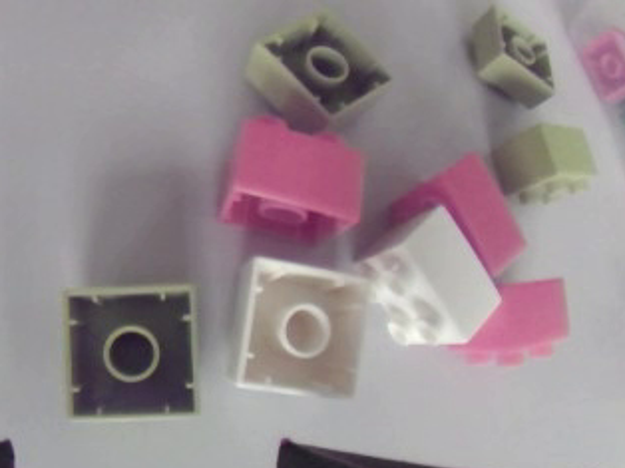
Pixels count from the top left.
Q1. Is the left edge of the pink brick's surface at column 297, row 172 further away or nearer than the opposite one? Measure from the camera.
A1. Nearer

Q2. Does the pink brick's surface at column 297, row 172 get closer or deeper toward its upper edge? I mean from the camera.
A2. Deeper

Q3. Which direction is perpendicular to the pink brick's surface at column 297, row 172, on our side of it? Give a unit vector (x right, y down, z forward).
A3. x=0.30, y=-0.24, z=-0.92

